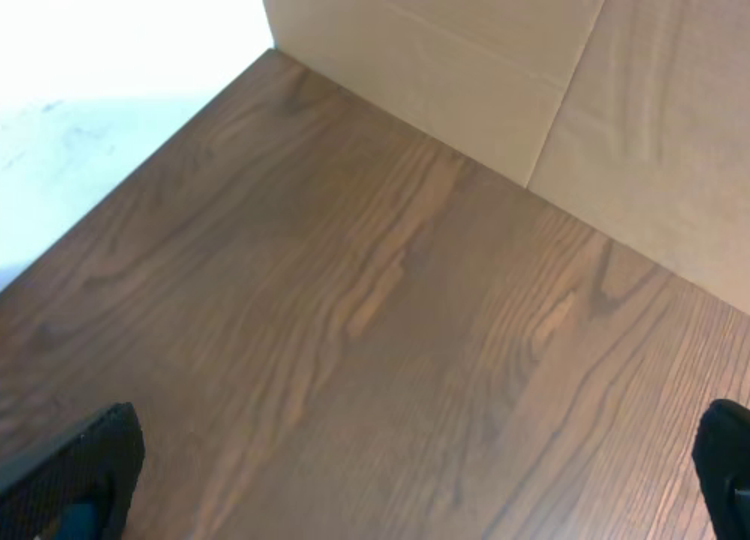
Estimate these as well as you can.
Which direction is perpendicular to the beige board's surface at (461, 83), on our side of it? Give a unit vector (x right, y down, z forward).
x=-0.58, y=0.76, z=-0.28
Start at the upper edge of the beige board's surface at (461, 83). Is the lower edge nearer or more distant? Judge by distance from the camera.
More distant
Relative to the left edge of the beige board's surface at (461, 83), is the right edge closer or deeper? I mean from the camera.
Closer
